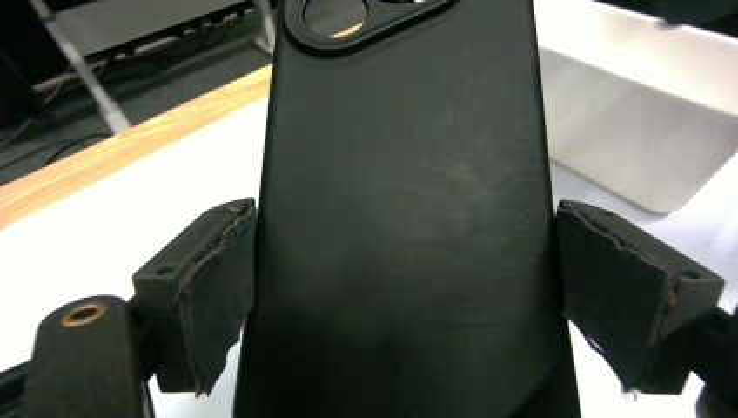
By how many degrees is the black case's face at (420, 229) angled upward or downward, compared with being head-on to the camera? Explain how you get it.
Normal (right, down, forward): x=0.00, y=-0.25, z=-0.97
Result: 12 degrees up

